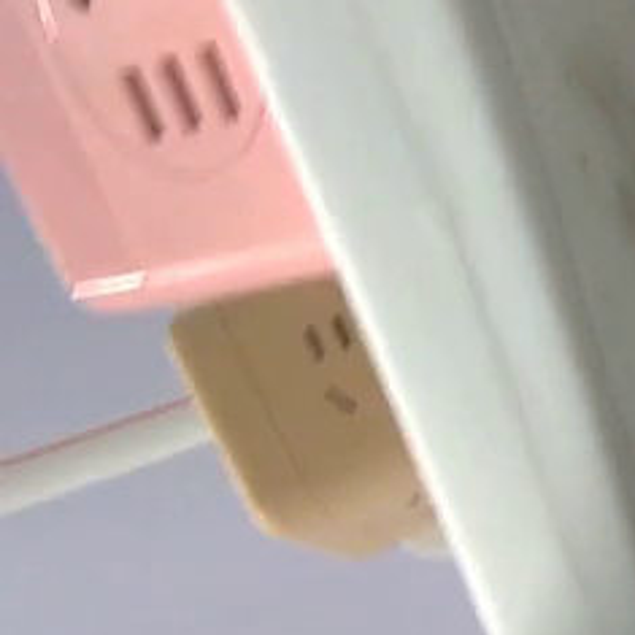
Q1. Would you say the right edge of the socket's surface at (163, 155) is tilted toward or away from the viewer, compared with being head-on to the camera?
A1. toward the viewer

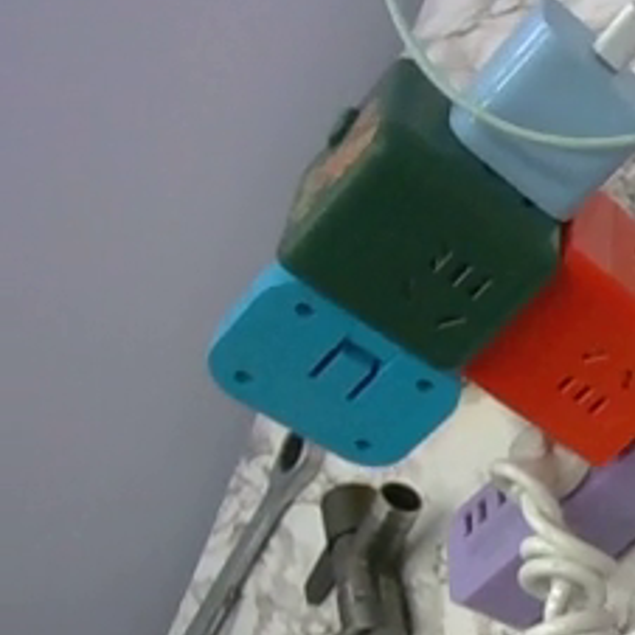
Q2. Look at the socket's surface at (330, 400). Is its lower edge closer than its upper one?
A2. no

